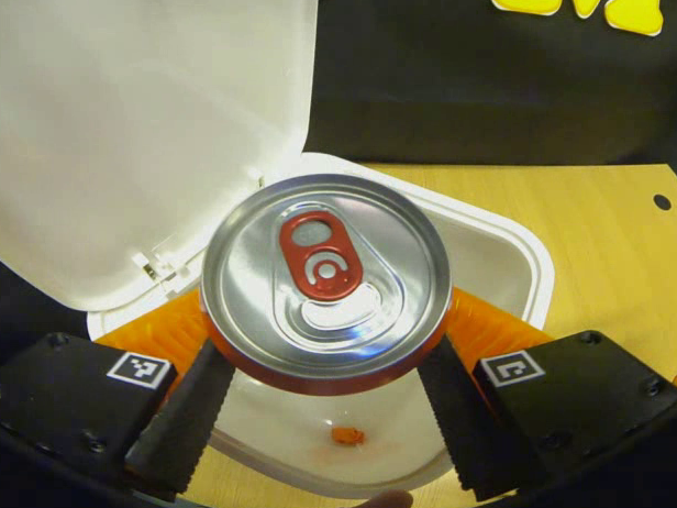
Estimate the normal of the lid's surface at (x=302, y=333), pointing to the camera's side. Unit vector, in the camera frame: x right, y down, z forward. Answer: x=0.02, y=-0.20, z=-0.98
